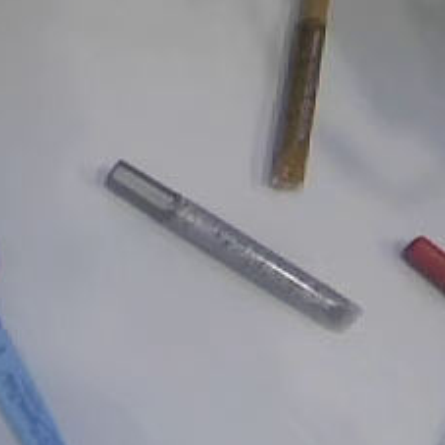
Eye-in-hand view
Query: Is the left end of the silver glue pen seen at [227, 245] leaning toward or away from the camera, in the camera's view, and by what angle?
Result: toward the camera by 15 deg
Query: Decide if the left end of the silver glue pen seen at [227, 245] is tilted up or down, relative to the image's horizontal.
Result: up
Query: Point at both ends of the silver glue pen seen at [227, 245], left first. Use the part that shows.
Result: [109, 171] and [351, 322]
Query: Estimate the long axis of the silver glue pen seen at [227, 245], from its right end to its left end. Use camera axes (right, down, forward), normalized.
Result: x=-0.80, y=-0.54, z=-0.24
